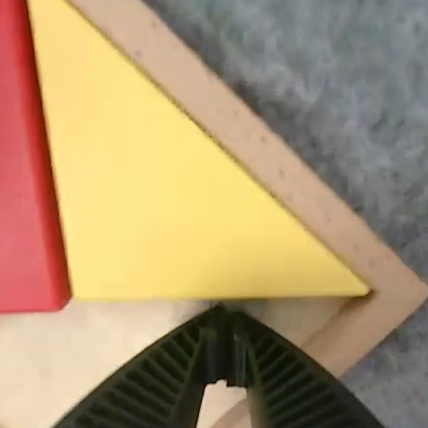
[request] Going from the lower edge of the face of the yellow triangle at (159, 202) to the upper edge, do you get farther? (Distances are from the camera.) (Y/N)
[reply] N
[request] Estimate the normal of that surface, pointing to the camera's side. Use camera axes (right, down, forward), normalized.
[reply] (-0.04, 0.26, -0.97)
